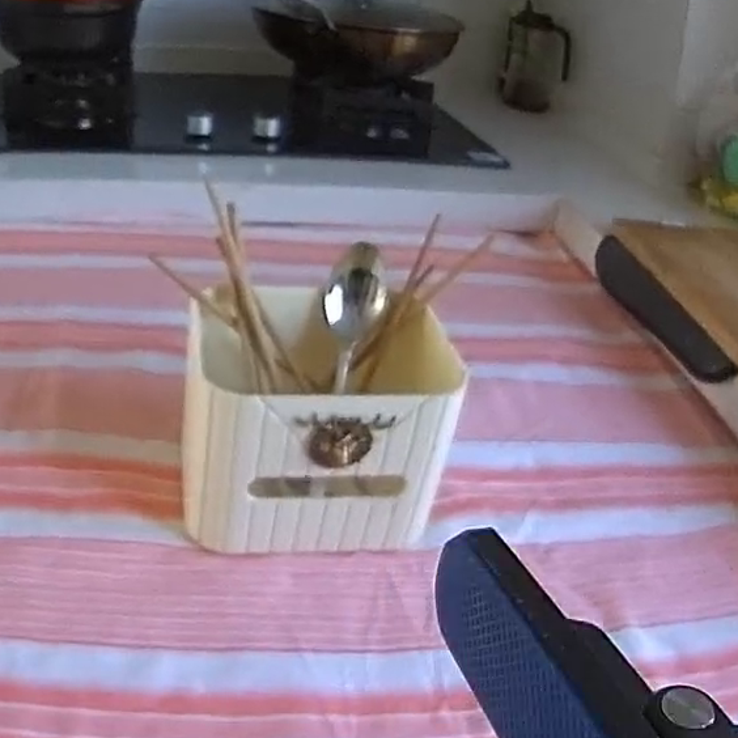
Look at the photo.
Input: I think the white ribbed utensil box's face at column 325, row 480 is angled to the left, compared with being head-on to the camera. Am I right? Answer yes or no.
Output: no
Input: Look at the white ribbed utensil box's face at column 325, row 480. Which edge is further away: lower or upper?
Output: lower
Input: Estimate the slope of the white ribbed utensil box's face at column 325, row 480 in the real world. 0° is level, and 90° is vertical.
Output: 90 degrees
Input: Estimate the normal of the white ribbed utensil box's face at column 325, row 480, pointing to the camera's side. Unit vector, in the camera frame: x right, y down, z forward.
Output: x=0.22, y=0.56, z=-0.80
